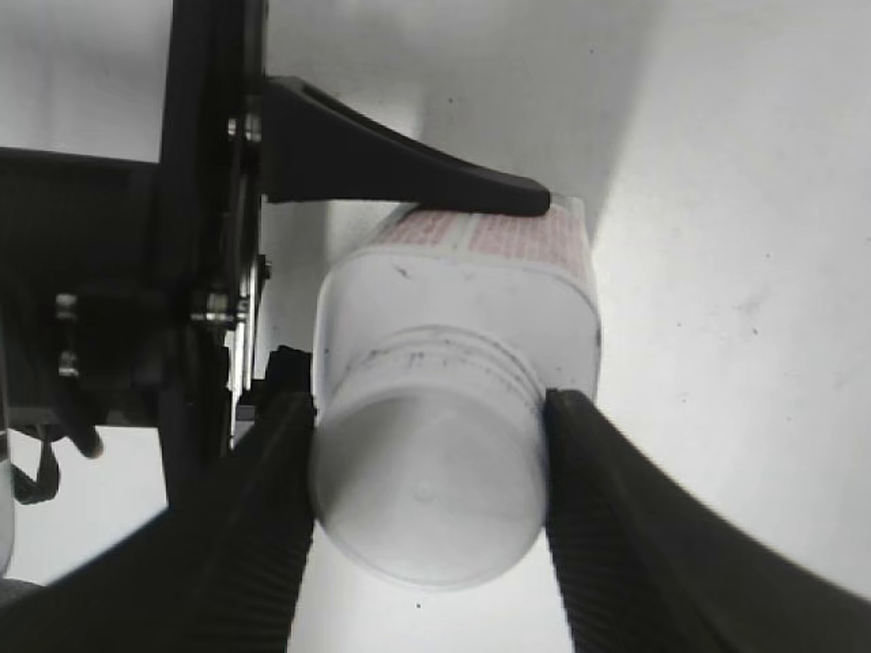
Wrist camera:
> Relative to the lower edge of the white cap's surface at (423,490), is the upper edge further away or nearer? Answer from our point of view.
nearer
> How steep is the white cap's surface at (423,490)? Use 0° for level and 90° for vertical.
4°
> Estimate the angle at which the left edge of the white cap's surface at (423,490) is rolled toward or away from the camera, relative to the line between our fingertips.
away by 13°
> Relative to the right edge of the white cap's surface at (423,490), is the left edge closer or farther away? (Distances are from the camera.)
farther away
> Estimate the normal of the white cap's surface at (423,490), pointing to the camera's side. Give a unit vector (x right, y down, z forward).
x=-0.20, y=0.32, z=-0.92
